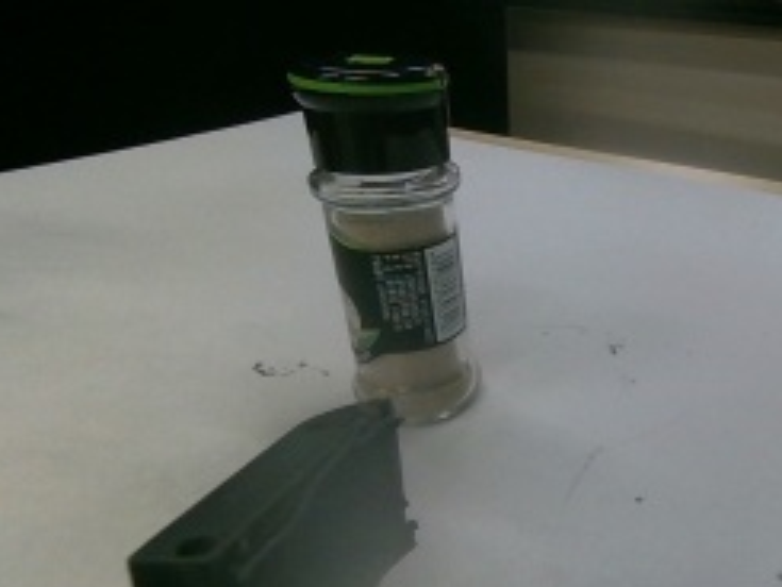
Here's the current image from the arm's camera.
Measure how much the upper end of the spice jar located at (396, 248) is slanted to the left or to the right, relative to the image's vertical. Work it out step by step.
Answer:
Ends: upper (363, 54); lower (426, 423)
Result: 10° left
